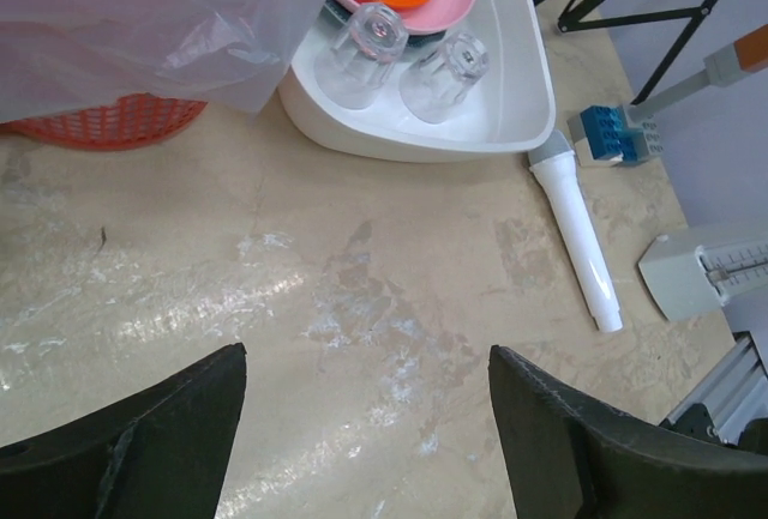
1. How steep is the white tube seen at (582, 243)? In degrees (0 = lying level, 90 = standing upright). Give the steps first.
Ends: upper (550, 157); lower (613, 331)
Axis, lower to upper (right, down, forward): [-0.36, -0.93, -0.02]
Up: [0.49, -0.24, -0.84]
Result: 4 deg.
